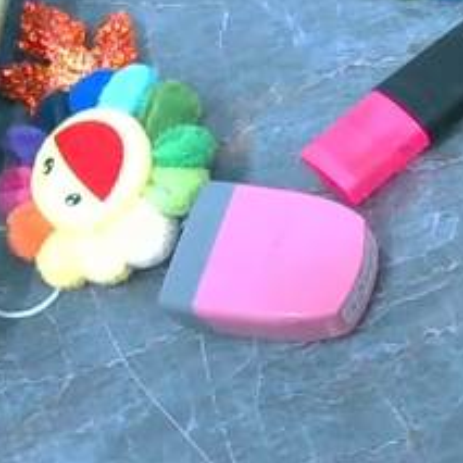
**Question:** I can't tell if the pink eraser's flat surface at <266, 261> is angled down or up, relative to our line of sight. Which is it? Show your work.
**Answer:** Normal (right, down, forward): (-0.33, -0.39, -0.86)
Result: up

